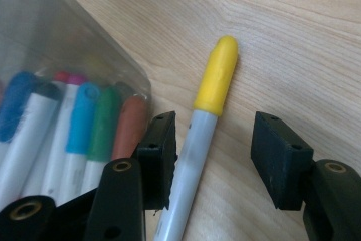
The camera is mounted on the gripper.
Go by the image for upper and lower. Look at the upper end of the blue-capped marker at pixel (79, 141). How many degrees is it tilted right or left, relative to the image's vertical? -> 10° right
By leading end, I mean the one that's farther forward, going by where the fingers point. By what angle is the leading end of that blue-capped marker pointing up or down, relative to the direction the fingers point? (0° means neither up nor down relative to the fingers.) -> 65° up
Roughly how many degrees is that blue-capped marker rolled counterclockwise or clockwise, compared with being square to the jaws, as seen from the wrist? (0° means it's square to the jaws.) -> 7° clockwise
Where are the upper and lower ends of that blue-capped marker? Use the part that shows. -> (89, 83) and (68, 204)
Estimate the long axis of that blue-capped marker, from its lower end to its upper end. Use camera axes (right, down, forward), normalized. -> [0.12, -0.99, 0.11]
